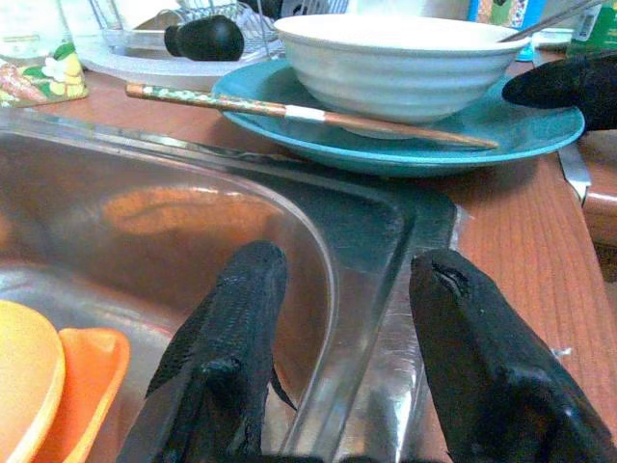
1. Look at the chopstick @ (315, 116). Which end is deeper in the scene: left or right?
Right
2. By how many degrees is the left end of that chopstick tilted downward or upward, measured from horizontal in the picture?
9 degrees up
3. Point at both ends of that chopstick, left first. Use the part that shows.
(125, 88) and (498, 145)
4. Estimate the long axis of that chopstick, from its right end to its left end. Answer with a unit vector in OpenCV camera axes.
(-0.98, -0.09, -0.19)
